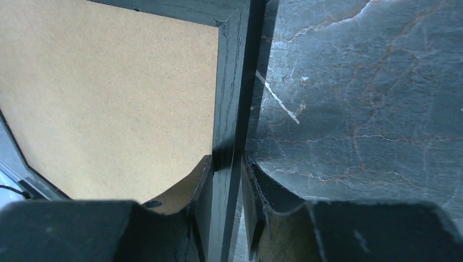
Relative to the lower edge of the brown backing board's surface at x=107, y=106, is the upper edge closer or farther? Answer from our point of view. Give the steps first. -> Normal (right, down, forward): x=-0.50, y=0.42, z=-0.76
Result: Closer
